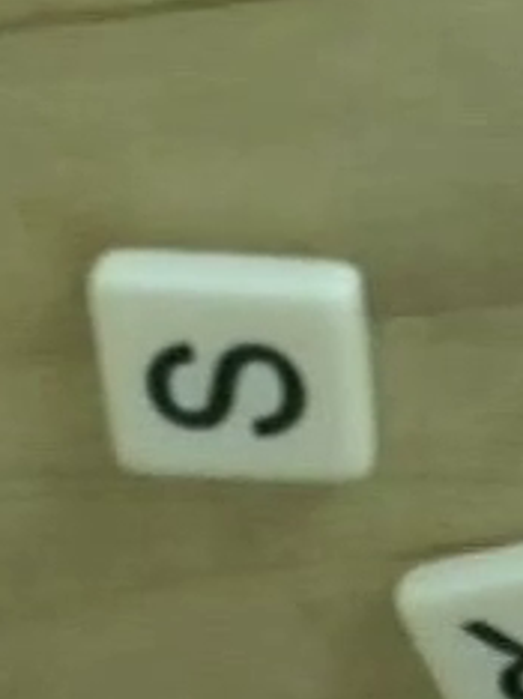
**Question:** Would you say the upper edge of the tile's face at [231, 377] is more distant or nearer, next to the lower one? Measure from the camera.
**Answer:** Nearer

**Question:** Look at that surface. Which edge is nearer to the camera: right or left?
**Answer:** Right

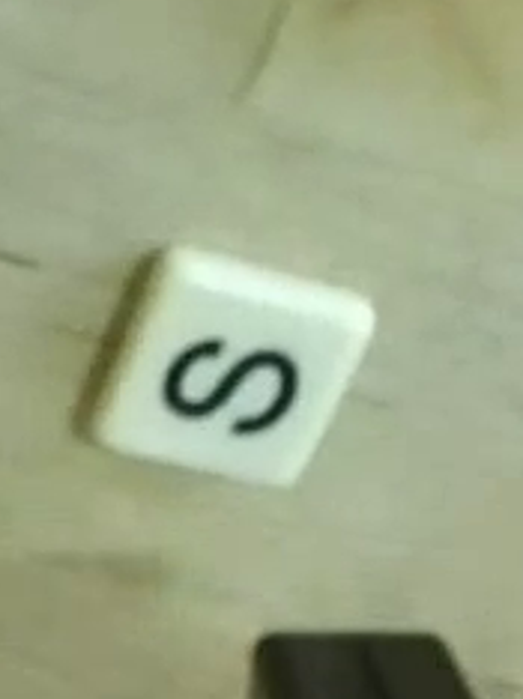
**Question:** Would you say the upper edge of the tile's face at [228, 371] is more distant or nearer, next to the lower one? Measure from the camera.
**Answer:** Nearer

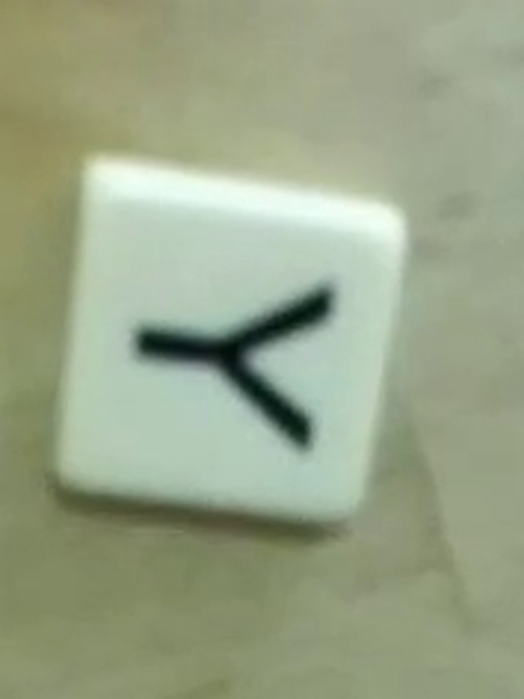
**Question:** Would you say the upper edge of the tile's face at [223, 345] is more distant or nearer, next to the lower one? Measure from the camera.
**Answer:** Nearer

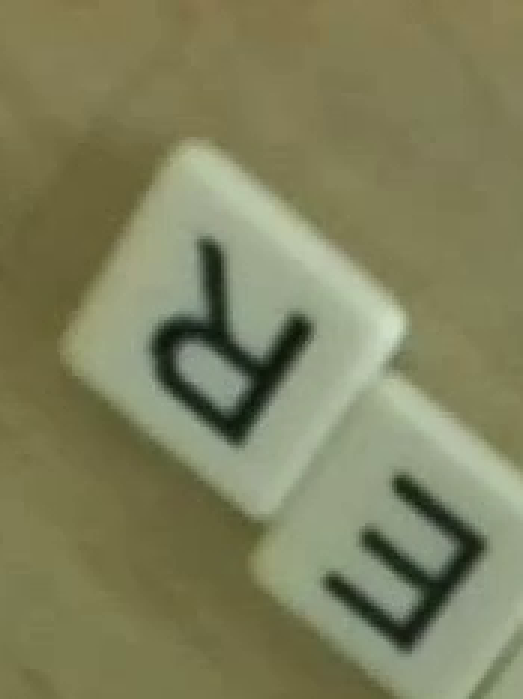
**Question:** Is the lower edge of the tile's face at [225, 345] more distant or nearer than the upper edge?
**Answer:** More distant

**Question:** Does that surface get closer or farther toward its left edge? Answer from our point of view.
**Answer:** Farther

